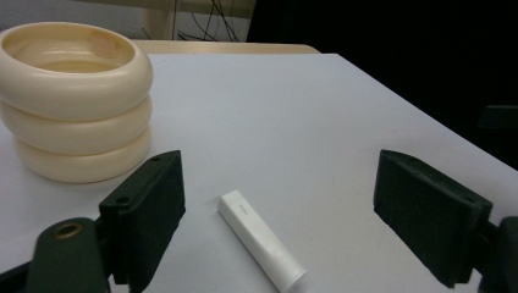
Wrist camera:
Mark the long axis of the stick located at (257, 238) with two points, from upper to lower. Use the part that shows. (223, 195) and (295, 285)
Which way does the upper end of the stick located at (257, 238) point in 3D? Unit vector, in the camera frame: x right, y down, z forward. [-0.62, -0.62, 0.48]
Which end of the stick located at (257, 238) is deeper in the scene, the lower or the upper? the upper end
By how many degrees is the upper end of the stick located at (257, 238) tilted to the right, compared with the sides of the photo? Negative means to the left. -38
